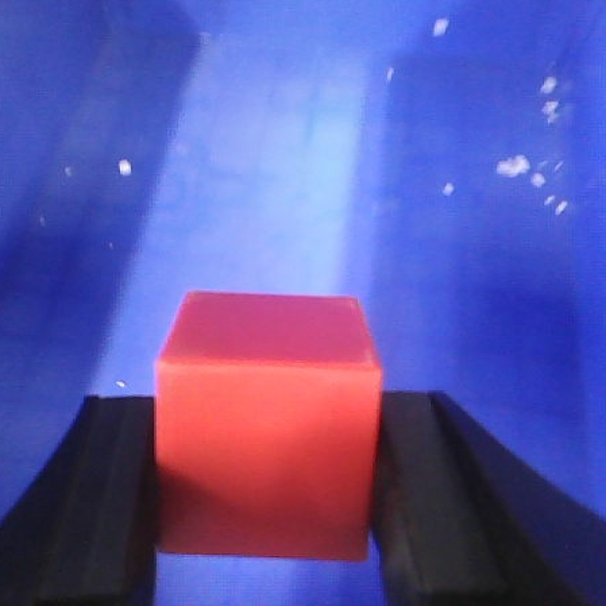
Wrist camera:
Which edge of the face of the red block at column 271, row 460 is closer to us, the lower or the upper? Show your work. Normal (right, down, forward): x=0.05, y=0.45, z=-0.89
Result: upper
